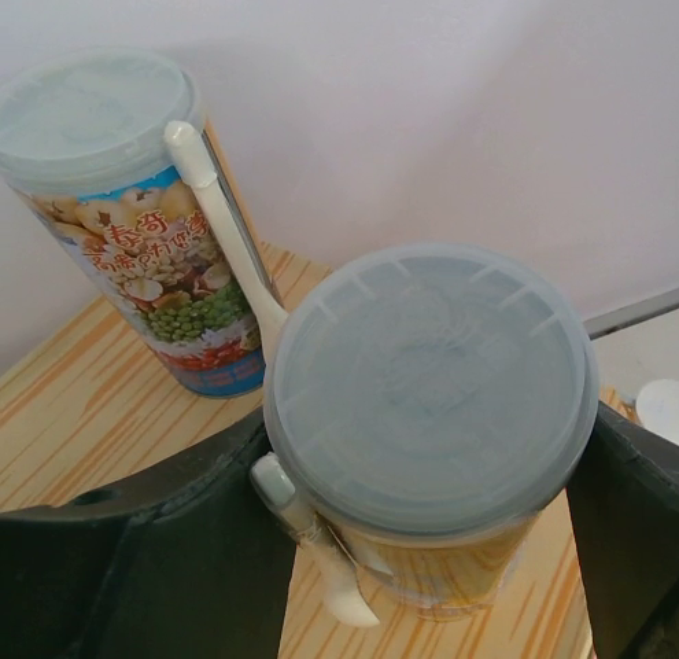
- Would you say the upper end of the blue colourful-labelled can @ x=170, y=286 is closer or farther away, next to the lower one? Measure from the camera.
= closer
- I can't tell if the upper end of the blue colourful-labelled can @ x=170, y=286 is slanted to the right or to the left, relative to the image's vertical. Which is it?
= left
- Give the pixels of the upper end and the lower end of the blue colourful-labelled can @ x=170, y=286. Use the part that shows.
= x=85, y=160 and x=244, y=394
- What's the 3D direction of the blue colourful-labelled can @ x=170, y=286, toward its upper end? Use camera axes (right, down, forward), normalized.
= x=-0.17, y=-0.56, z=-0.81
